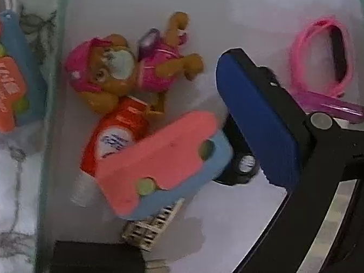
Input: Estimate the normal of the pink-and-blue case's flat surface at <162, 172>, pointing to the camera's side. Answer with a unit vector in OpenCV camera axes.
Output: (0.33, 0.11, -0.94)
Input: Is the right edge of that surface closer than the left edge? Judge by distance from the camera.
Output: No.
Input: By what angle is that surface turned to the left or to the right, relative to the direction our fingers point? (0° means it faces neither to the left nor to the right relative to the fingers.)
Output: To the right by 2°.
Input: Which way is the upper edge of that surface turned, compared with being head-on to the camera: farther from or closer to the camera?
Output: Closer to the camera.
